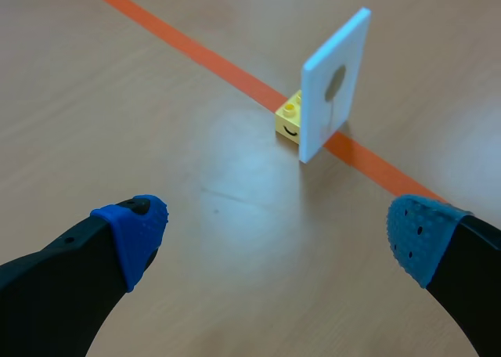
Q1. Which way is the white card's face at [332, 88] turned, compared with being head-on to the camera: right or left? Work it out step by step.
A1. Normal (right, down, forward): (0.73, 0.52, -0.43)
Result: Right.

